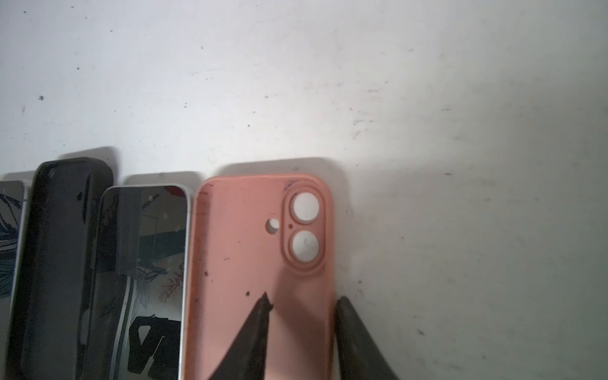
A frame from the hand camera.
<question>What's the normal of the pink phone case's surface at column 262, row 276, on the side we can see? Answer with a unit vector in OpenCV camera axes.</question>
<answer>[-0.24, -0.10, -0.96]</answer>
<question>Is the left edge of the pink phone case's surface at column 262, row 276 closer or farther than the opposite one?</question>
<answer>Farther</answer>
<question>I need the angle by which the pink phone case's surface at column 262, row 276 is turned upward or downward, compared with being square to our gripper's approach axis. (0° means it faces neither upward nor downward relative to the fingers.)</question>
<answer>34° up</answer>
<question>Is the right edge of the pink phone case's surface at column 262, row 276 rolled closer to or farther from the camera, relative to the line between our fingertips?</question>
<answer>Closer</answer>
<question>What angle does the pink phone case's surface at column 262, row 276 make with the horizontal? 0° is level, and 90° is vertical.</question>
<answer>1°</answer>
